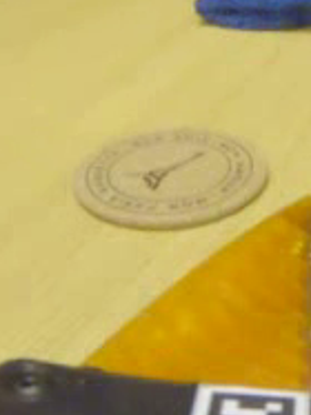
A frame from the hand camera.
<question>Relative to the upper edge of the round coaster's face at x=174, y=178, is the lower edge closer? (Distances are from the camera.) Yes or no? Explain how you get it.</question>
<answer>Normal (right, down, forward): x=-0.17, y=-0.79, z=-0.59
Result: yes</answer>
